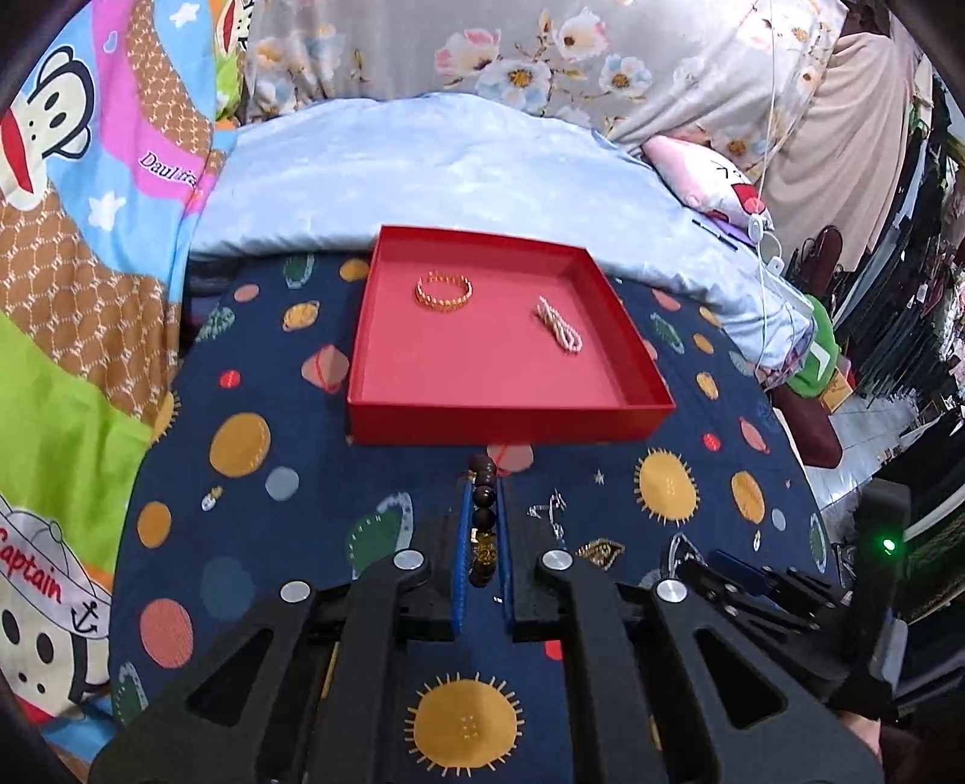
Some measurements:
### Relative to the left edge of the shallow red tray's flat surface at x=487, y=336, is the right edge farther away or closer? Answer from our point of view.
farther away

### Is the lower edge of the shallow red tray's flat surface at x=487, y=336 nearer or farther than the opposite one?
nearer

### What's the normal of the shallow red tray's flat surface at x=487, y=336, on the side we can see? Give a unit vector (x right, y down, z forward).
x=0.19, y=-0.62, z=-0.76

